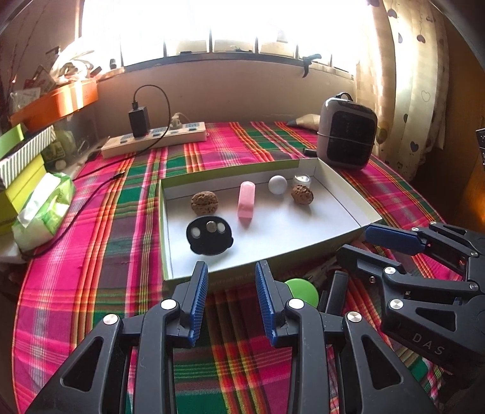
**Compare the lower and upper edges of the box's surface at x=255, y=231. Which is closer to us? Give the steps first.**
Normal (right, down, forward): x=0.05, y=-0.75, z=-0.66
Result: The lower edge.

